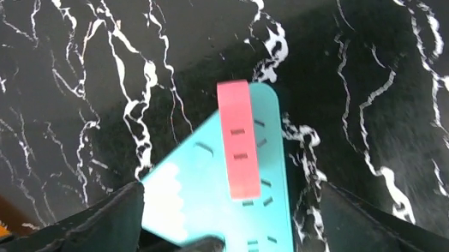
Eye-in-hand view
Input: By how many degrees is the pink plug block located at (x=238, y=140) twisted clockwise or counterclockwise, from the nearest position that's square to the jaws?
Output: 7 deg CCW
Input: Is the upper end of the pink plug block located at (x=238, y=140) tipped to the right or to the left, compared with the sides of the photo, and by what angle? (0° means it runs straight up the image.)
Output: 6 deg left
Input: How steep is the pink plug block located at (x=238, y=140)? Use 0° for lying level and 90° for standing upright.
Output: 1 deg
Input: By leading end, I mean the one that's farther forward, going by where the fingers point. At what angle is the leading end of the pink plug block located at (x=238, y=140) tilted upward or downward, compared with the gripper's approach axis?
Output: 48 deg up
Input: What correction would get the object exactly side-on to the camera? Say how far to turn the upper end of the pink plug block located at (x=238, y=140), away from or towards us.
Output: turn it 7 deg away from us
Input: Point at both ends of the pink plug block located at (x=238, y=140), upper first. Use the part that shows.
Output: (x=232, y=81) and (x=244, y=199)
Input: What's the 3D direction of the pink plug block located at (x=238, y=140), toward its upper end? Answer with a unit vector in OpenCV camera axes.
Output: x=-0.11, y=-0.99, z=-0.06
